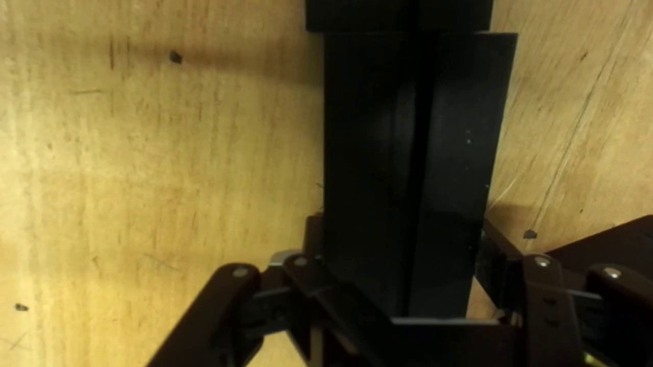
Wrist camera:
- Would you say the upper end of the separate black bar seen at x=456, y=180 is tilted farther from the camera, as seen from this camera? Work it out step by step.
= Ends: upper x=477, y=33; lower x=437, y=322
Axis, lower to upper (right, down, forward): (0.00, -0.93, -0.36)
Result: no
